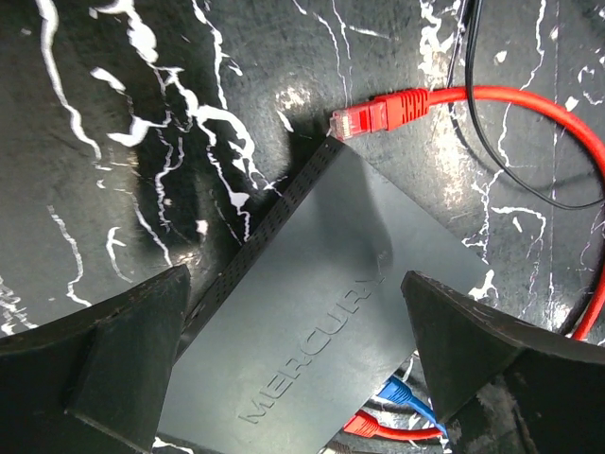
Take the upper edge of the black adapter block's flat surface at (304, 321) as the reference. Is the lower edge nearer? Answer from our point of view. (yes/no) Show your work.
Normal (right, down, forward): x=0.19, y=0.37, z=-0.91
Result: no
